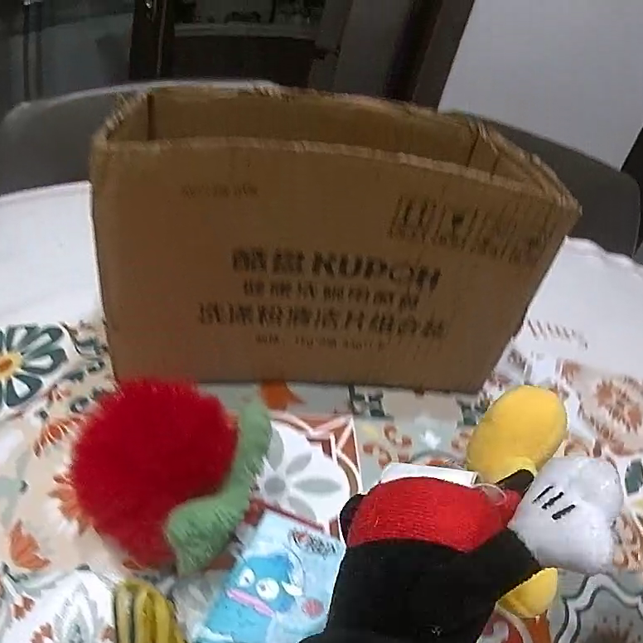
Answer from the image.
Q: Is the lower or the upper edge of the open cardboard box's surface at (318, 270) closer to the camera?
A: Upper
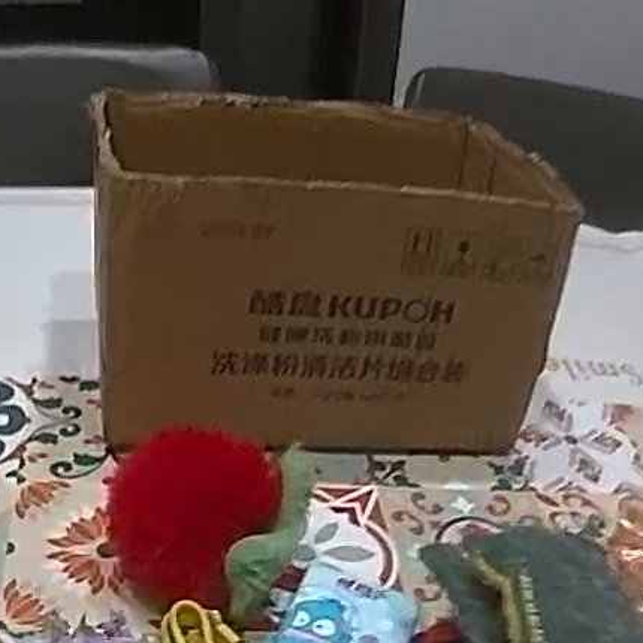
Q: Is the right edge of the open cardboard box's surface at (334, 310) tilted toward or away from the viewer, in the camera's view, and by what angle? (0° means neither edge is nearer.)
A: 14° away
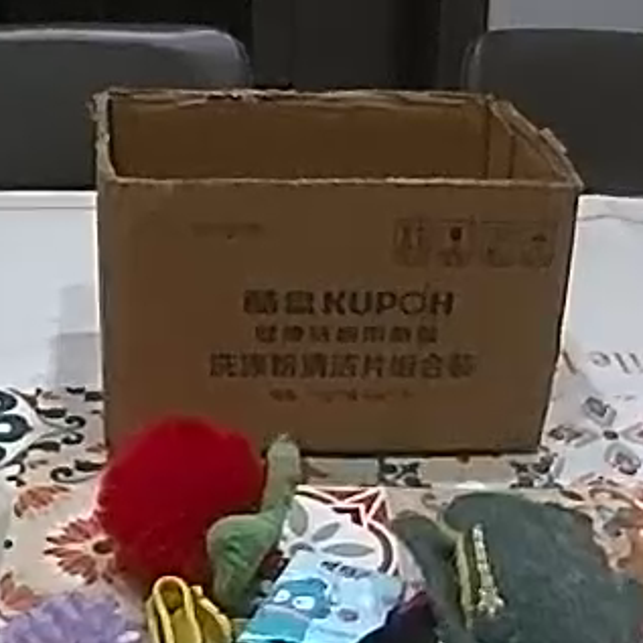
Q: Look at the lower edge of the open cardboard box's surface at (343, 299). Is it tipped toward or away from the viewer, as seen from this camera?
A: Away
